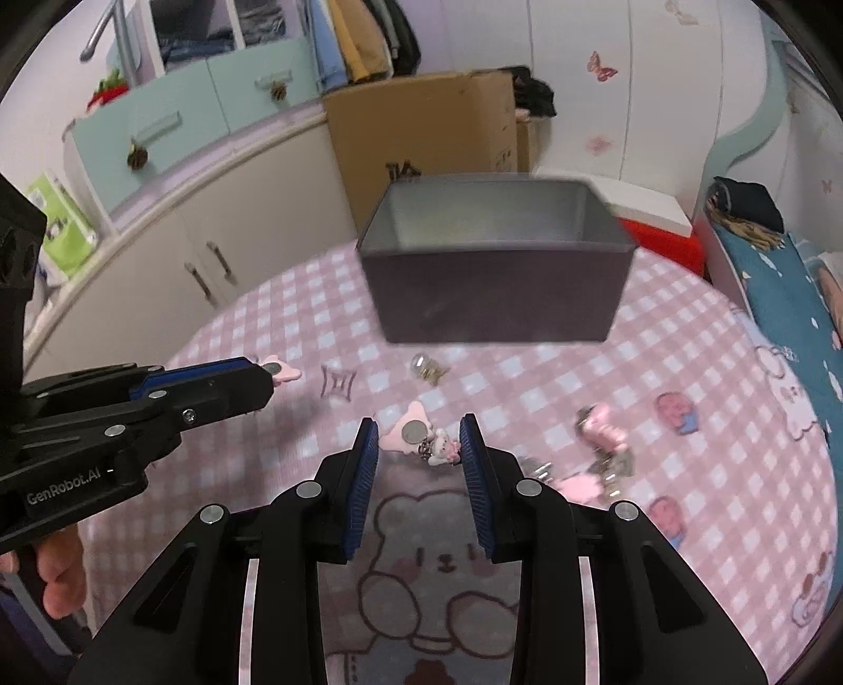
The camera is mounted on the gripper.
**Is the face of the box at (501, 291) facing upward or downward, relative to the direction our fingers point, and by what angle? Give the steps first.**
Normal (right, down, forward): [-0.10, 0.75, -0.65]
Fingers: [-0.02, -0.23, 0.97]
Result: down by 36°

